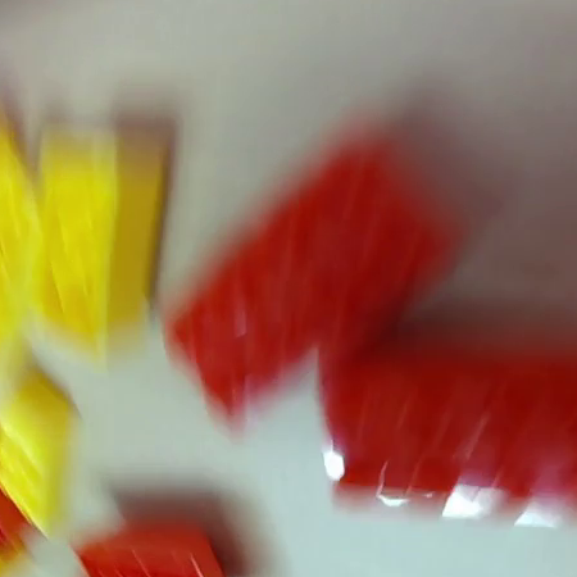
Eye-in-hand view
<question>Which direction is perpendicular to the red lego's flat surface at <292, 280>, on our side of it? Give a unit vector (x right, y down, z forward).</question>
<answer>(-0.46, 0.15, -0.88)</answer>
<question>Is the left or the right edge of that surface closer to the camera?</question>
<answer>the right edge</answer>
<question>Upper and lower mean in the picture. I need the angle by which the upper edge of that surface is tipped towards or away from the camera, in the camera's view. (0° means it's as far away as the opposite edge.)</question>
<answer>8 degrees towards the camera</answer>
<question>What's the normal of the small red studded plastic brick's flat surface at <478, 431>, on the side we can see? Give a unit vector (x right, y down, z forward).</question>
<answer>(-0.47, 0.12, -0.88)</answer>
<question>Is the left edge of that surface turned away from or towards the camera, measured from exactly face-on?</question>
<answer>away from the camera</answer>
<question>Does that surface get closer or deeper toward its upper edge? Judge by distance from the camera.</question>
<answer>closer</answer>
